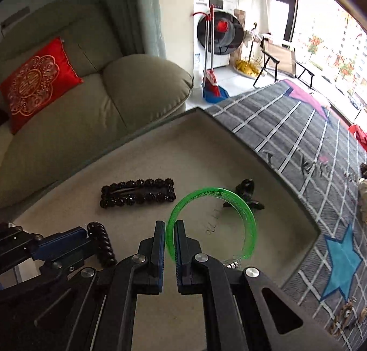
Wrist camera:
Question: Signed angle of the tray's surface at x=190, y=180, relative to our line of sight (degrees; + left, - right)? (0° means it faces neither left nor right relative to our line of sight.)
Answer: -4

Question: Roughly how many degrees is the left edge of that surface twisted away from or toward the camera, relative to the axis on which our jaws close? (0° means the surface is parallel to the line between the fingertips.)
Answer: 4° away.

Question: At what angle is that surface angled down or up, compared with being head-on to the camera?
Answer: 29° up.

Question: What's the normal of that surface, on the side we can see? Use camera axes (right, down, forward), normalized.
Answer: [0.02, -0.51, -0.86]

